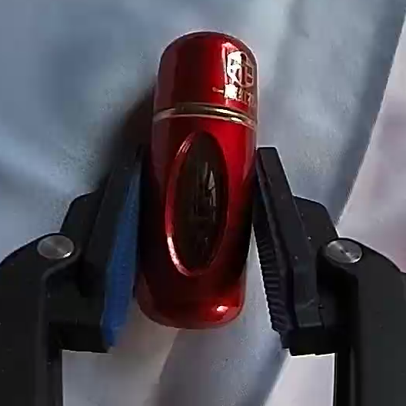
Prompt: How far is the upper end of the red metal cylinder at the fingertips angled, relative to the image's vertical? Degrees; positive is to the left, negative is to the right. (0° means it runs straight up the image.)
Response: -5

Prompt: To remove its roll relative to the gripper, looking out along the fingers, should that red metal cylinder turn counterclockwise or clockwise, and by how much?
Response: Turn it CCW by 6 degrees.

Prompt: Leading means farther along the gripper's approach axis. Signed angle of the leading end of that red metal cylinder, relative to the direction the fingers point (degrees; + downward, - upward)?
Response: -53

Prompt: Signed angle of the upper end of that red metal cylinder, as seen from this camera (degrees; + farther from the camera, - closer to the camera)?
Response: 5

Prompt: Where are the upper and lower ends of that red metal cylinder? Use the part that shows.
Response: (212,32) and (185,327)

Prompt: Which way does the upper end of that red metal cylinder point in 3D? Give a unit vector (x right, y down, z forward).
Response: x=0.09, y=-1.00, z=0.04

